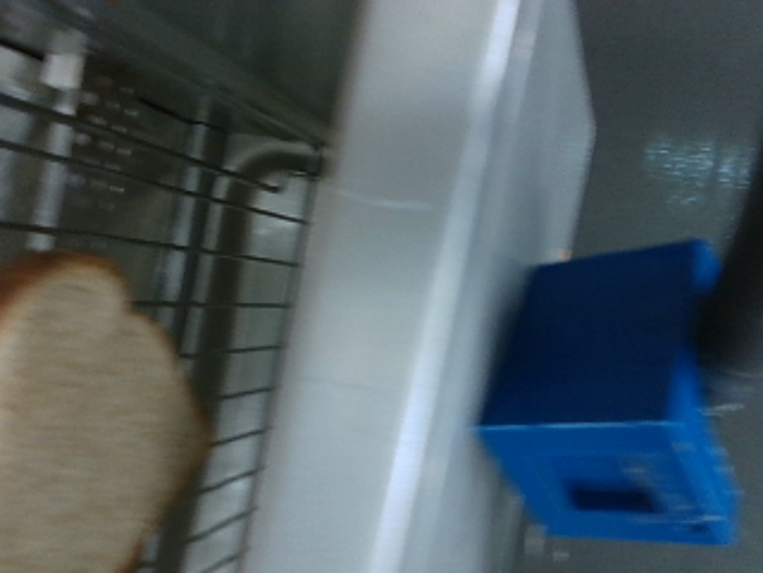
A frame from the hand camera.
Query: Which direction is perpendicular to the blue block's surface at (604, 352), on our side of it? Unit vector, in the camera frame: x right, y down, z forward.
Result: x=-0.50, y=-0.75, z=-0.43
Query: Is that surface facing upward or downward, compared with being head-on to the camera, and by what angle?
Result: 49° up
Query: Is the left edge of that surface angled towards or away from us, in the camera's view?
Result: Away
